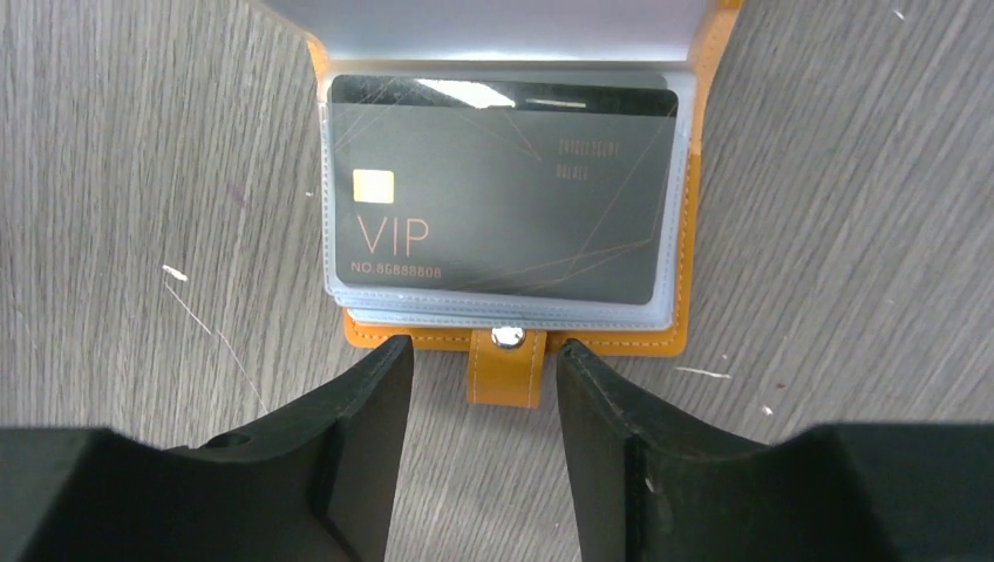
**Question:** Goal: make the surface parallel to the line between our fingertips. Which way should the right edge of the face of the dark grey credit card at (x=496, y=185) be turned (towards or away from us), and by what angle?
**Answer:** Turn it away from us by 5°

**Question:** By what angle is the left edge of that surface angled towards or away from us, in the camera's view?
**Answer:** Away by 5°

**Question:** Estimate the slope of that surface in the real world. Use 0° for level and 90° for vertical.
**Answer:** 3°

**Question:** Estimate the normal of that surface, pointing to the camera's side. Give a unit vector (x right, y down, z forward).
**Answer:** (-0.08, 0.24, -0.97)

